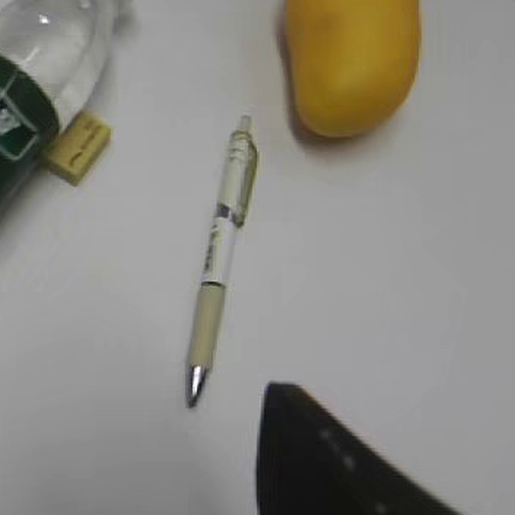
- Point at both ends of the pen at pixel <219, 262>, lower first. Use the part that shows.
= <188, 407> and <251, 116>
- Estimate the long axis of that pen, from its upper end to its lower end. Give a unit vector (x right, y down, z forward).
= (-0.17, 0.88, -0.44)
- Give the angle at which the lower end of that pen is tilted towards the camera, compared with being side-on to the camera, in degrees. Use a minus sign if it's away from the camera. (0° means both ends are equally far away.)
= 27
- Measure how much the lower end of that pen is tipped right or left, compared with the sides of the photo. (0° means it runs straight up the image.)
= 12 deg left
